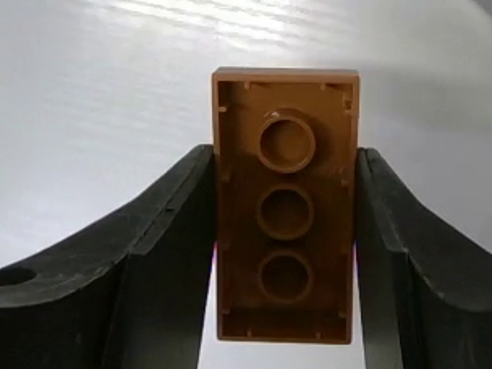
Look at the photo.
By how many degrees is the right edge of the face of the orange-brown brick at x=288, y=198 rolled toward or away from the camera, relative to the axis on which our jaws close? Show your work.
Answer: Normal (right, down, forward): [-0.15, 0.25, -0.96]
Line between the fingertips: [0.99, 0.01, -0.11]
Result: 2° toward
